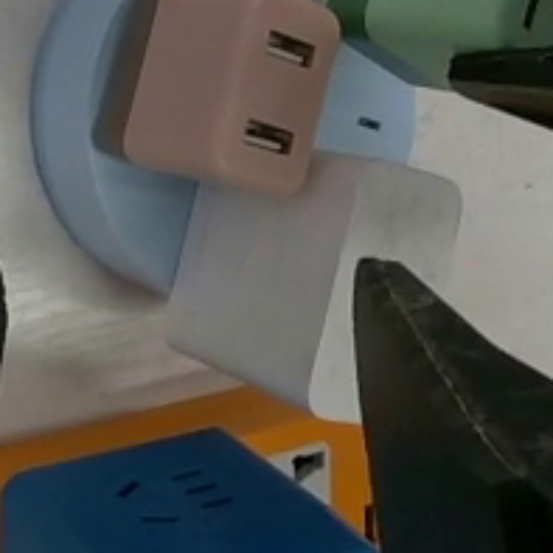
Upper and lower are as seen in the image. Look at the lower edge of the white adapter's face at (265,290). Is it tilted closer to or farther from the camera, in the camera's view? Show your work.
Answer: Normal (right, down, forward): (-0.75, -0.15, -0.65)
Result: Closer to the camera.
